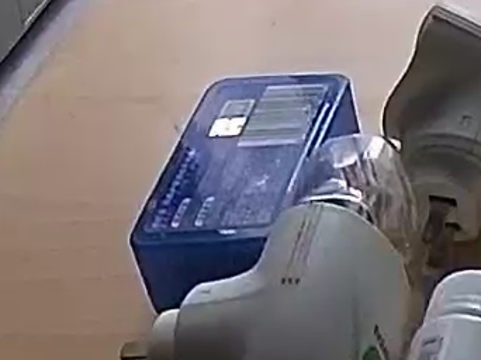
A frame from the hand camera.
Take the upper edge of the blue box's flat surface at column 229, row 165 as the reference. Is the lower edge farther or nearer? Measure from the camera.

nearer

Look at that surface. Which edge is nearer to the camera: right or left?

right

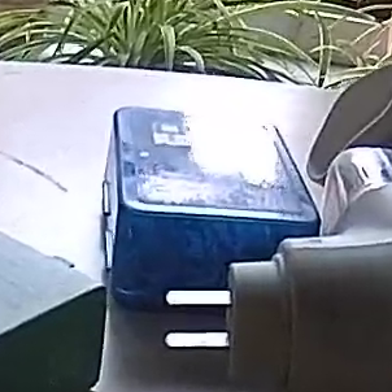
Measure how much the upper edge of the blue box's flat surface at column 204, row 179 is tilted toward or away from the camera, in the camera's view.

away by 67 deg

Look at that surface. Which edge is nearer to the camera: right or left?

left

